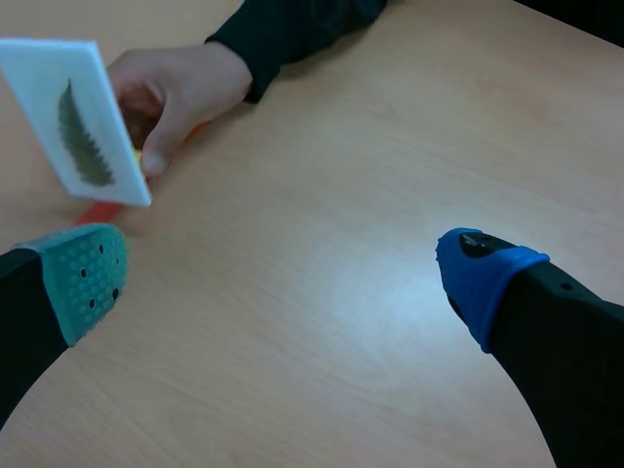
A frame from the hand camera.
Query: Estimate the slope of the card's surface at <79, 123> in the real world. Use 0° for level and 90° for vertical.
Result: 70 deg.
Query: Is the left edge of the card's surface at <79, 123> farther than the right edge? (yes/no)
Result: Yes.
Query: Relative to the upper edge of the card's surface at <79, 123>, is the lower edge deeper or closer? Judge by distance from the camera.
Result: Deeper.
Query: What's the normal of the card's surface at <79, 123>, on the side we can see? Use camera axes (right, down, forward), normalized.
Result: [-0.13, 0.67, -0.73]
